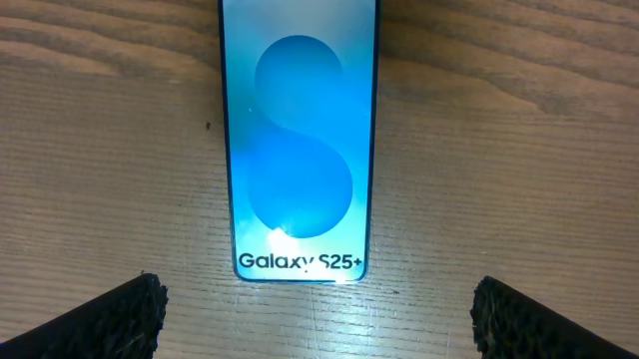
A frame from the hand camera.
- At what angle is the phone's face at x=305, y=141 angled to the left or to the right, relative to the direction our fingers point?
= 1° right.
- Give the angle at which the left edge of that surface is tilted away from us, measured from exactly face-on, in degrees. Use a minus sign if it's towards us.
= 2
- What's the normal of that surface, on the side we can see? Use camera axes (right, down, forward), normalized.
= x=0.00, y=0.24, z=-0.97
